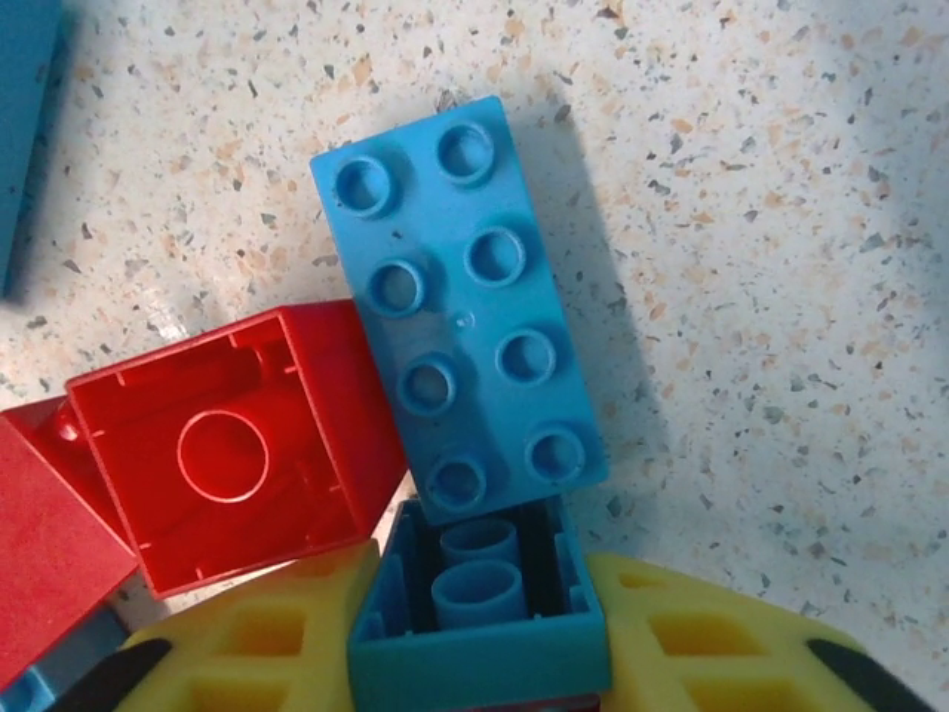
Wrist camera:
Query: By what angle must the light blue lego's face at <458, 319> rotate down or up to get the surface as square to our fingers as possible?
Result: Turn it 20° down
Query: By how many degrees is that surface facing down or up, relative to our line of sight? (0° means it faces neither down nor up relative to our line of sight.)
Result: 2° down
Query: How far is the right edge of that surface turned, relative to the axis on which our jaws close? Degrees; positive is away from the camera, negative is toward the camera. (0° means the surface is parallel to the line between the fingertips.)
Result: -3
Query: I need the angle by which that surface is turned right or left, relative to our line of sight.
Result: 5° left
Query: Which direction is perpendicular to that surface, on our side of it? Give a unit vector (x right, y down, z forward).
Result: [-0.07, 0.10, -0.99]
